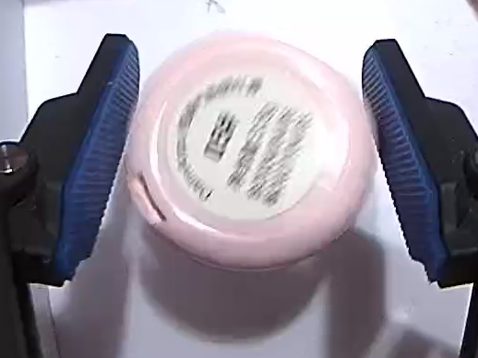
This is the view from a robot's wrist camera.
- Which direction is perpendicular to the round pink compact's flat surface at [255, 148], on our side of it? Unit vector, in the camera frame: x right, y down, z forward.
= [0.03, -0.17, -0.99]
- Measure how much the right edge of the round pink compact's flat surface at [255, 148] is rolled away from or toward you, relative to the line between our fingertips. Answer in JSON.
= {"direction": "away", "degrees": 1}
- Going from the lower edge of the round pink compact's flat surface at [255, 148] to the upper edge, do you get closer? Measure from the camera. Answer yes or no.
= No.
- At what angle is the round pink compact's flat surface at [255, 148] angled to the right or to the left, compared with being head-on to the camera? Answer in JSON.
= {"direction": "right", "degrees": 3}
